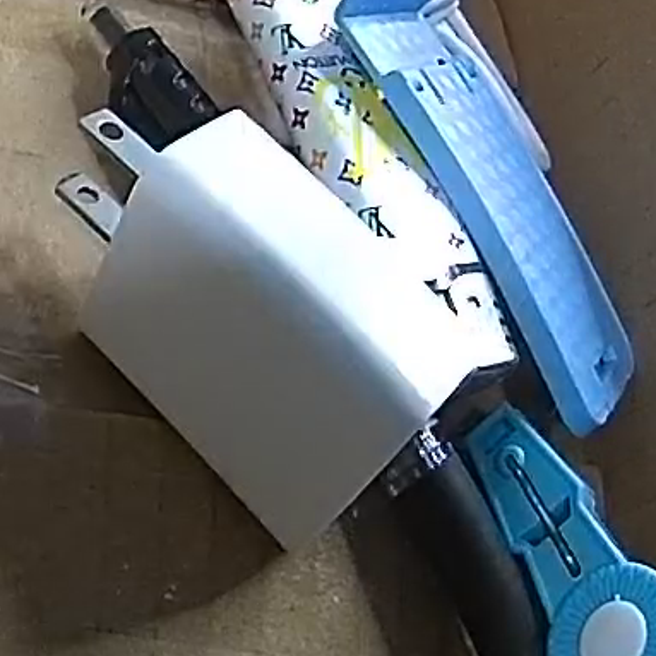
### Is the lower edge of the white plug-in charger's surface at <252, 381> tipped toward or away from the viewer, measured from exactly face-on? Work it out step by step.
Normal (right, down, forward): x=-0.48, y=0.50, z=-0.72
Result: away

